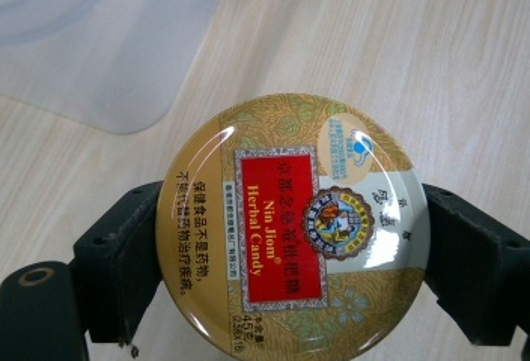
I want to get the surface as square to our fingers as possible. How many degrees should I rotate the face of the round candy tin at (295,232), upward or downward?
turn it downward by 22 degrees
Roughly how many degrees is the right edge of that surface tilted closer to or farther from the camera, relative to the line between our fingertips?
0 degrees
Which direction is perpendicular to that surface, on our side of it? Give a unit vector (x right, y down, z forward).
[0.02, -0.09, -1.00]
